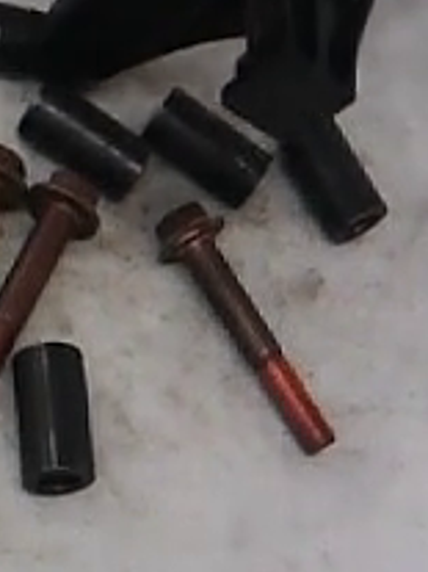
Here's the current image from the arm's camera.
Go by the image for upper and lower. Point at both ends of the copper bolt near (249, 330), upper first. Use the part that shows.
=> (174, 210) and (323, 449)
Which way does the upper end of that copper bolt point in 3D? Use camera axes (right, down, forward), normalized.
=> x=-0.53, y=-0.84, z=0.14
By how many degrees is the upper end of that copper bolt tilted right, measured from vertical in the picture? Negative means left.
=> -32
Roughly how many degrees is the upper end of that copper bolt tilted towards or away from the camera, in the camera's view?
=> away by 5°
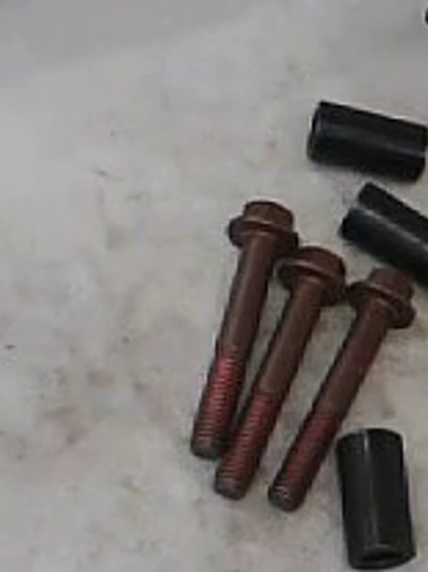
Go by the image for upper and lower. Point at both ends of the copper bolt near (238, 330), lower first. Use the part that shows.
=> (203, 458) and (272, 203)
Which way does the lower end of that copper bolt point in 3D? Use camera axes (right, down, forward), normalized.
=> x=-0.24, y=0.86, z=-0.45
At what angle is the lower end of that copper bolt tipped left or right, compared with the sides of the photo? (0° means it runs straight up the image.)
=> left by 15°
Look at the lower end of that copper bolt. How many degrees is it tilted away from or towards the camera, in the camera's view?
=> towards by 25°
